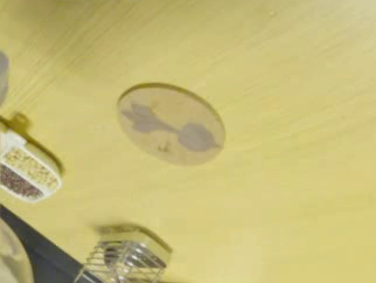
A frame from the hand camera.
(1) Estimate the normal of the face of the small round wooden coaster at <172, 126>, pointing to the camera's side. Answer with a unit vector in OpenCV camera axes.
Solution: [-0.29, 0.66, -0.70]
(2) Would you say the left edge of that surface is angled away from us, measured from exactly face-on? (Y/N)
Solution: Y
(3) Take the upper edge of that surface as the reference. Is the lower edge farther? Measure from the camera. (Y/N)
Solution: Y
